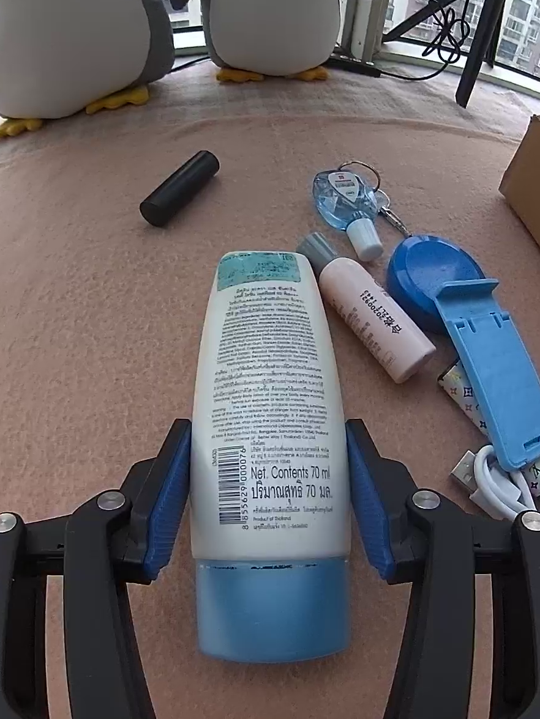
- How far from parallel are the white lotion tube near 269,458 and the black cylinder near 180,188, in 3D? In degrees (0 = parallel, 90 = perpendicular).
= 29°
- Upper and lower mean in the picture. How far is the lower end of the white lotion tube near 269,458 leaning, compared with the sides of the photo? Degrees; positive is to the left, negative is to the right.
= -1
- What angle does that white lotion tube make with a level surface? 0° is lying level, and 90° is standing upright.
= 1°
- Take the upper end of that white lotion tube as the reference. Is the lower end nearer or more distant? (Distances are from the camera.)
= nearer
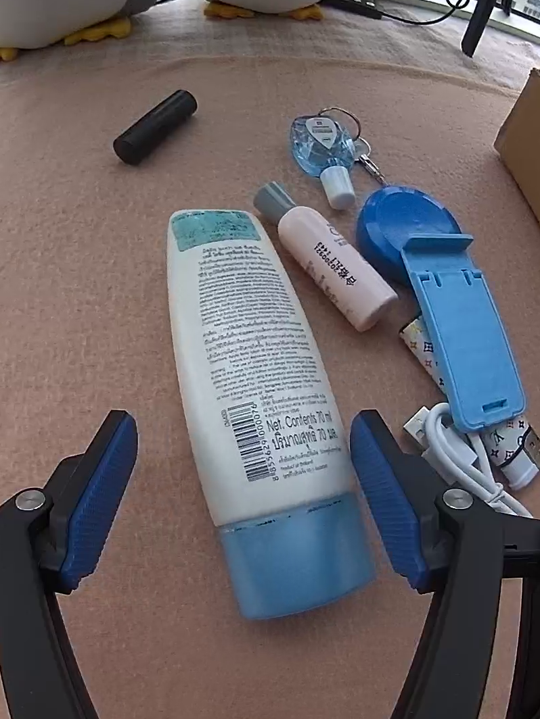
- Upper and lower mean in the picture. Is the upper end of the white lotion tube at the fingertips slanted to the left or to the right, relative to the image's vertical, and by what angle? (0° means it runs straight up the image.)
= to the left by 15°
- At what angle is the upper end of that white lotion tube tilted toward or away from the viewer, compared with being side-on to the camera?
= away from the viewer by 19°
